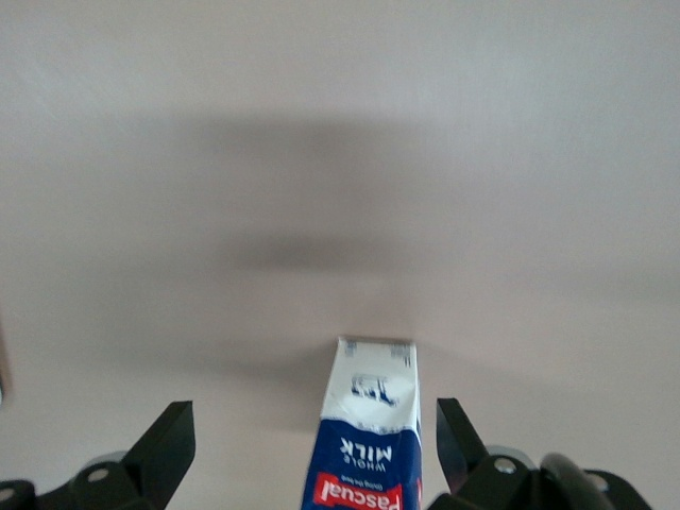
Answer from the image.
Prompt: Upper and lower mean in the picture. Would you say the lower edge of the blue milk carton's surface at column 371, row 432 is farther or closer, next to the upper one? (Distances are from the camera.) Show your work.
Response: Normal (right, down, forward): (0.00, -0.93, -0.38)
Result: closer

